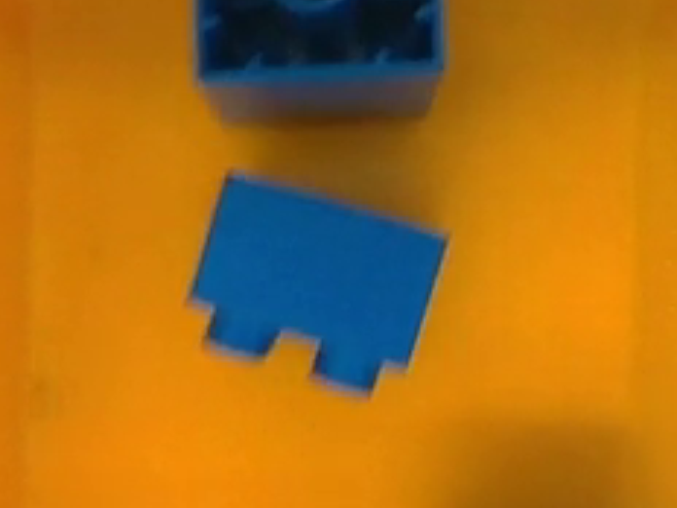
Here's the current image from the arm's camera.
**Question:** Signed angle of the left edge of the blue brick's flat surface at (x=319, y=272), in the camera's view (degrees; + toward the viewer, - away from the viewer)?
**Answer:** -2

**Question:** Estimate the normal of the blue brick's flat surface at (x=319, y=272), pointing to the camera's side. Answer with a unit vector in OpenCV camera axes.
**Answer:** [-0.02, -0.01, -1.00]

